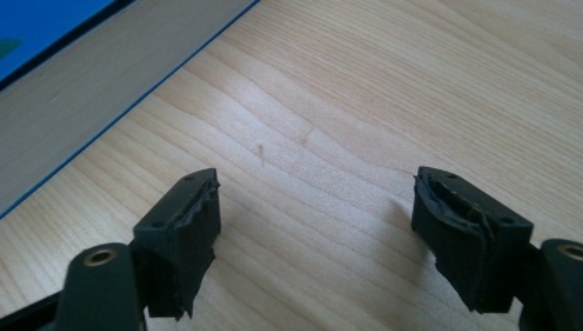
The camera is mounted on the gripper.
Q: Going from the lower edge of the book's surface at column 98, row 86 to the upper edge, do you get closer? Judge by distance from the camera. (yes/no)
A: yes
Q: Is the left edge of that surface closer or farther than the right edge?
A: closer
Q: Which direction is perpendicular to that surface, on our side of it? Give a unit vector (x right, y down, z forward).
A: [0.82, 0.51, -0.27]
